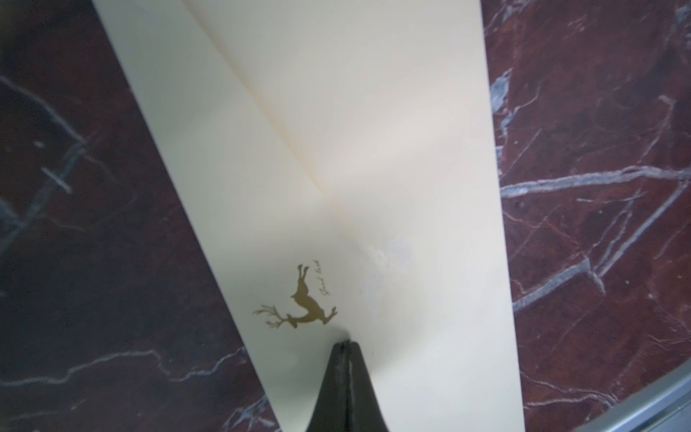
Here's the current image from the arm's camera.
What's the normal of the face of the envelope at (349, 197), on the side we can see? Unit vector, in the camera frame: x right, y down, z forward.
(0.14, 0.22, -0.96)
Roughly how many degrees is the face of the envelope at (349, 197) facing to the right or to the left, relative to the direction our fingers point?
right by 8 degrees
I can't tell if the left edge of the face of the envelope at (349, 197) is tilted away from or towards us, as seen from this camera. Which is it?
towards
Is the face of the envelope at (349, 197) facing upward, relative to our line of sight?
no
